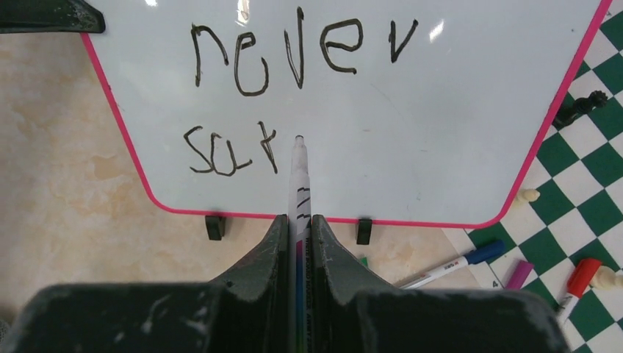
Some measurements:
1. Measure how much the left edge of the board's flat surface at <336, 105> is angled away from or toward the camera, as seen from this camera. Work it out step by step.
Normal (right, down, forward): [-0.08, 0.60, -0.80]
Result: 1° away
